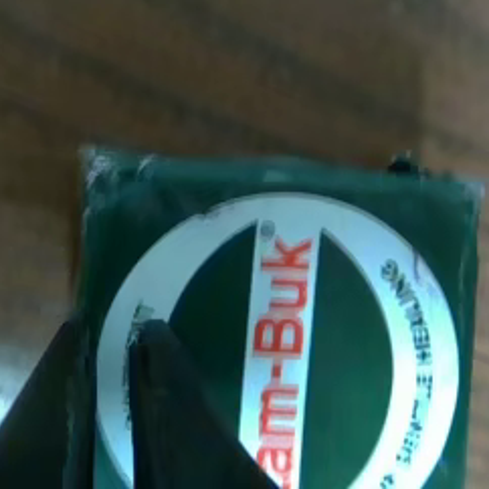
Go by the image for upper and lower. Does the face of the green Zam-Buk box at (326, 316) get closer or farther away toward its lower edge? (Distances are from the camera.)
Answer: Farther away.
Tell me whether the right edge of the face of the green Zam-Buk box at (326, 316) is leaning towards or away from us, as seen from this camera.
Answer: Away.
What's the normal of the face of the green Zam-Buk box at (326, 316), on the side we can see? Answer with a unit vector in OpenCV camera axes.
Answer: (0.26, 0.15, -0.96)
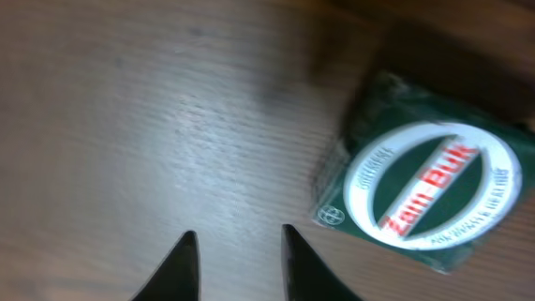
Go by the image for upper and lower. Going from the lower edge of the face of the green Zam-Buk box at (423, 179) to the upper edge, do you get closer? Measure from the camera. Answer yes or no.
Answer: Yes.
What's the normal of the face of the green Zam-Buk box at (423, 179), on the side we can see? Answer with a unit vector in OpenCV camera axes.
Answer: (-0.07, 0.42, -0.90)
